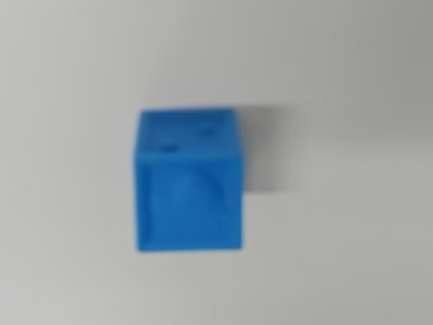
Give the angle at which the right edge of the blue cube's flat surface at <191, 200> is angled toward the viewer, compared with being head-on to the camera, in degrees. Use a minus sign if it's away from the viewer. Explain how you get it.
Normal (right, down, forward): (0.04, 0.46, -0.89)
Result: 0

